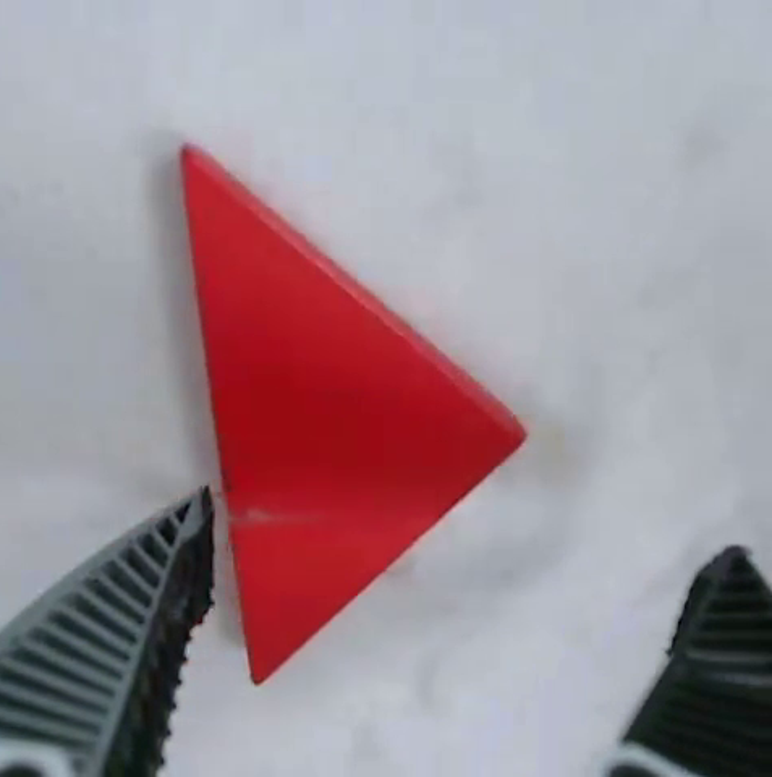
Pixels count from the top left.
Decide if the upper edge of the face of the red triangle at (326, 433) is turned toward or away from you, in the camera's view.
toward
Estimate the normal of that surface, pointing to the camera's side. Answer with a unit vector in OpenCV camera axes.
x=0.13, y=0.39, z=-0.91
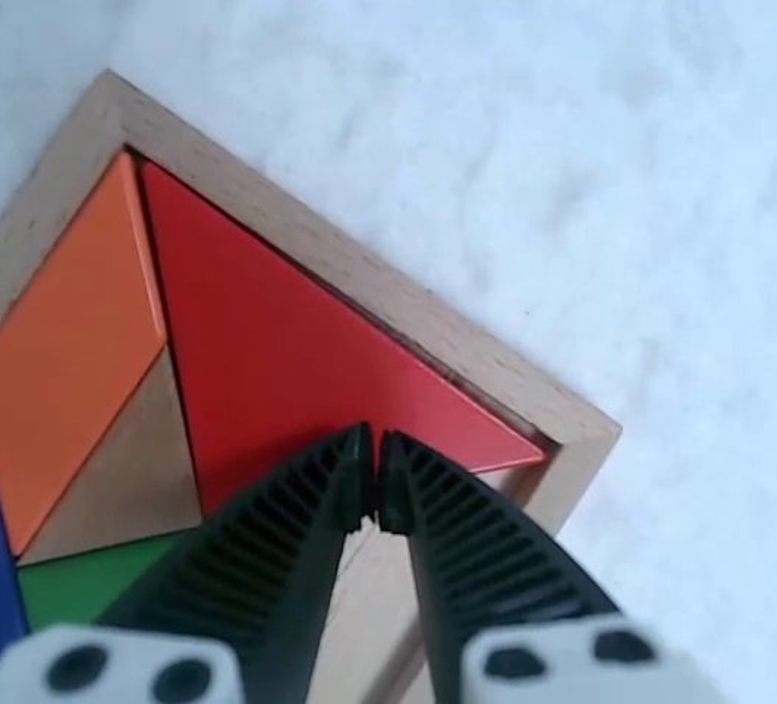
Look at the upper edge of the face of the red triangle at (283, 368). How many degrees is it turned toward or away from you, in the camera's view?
toward by 7°
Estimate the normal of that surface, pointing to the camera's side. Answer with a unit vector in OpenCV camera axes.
x=0.11, y=0.09, z=-0.99
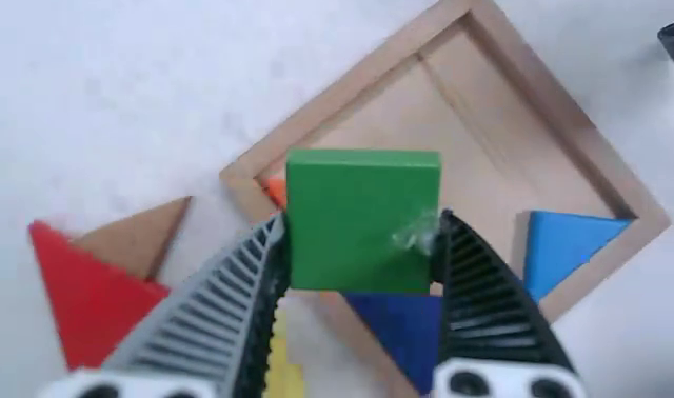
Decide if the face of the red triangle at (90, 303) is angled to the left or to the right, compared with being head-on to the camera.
left
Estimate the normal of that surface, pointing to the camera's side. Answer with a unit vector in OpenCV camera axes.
x=-0.07, y=0.07, z=-1.00
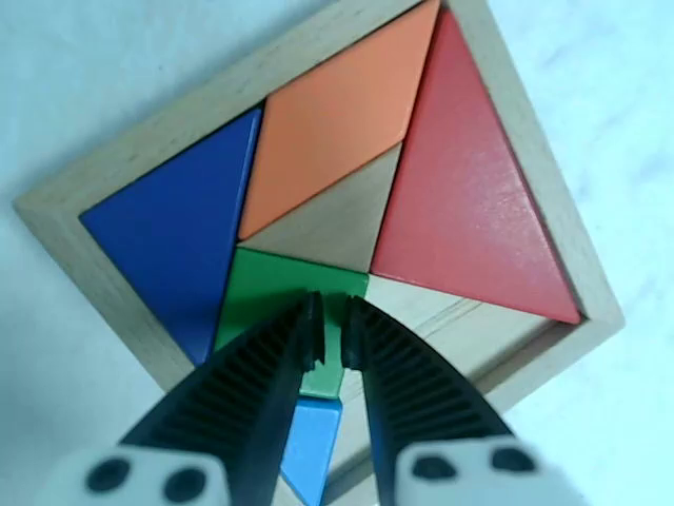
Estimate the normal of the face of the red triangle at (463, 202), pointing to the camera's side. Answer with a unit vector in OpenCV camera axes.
x=0.21, y=0.19, z=-0.96
